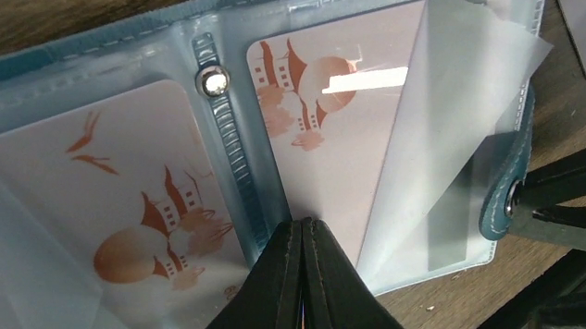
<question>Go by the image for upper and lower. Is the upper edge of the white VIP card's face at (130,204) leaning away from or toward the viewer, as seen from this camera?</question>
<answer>toward</answer>
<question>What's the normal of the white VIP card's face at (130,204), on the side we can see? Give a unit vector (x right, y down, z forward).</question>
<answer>[0.44, 0.46, -0.77]</answer>
